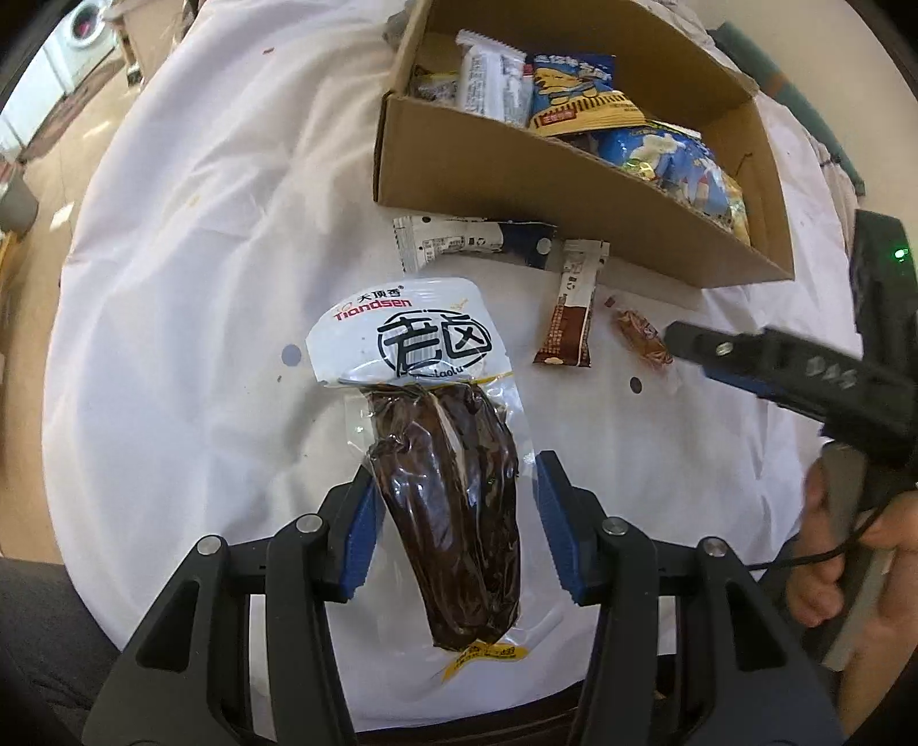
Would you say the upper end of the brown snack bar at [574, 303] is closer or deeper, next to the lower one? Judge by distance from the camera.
deeper

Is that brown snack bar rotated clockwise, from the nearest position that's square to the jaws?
yes

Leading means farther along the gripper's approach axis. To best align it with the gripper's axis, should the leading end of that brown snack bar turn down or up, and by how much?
turn it down by 58°

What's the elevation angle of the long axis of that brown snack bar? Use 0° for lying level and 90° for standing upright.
0°

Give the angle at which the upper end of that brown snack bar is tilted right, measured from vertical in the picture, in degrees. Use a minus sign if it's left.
10

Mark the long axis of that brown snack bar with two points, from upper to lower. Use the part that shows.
[584, 237] and [562, 368]

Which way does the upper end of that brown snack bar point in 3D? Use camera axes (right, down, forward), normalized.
(0.29, -0.92, 0.27)

